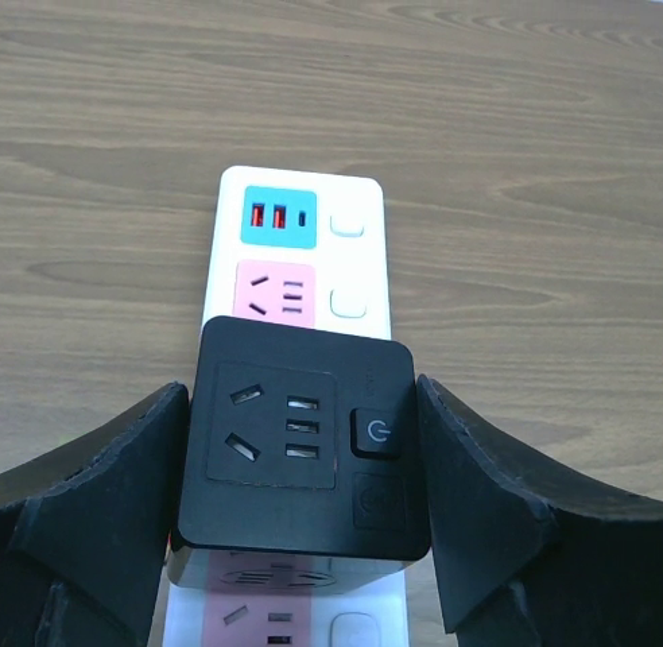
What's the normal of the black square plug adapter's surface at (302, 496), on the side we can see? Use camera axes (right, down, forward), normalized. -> [0.29, -0.50, -0.82]
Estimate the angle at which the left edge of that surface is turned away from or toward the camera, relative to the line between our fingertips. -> toward by 16 deg
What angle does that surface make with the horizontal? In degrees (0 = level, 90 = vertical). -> 10 deg
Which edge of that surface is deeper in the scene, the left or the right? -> right
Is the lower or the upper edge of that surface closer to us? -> lower
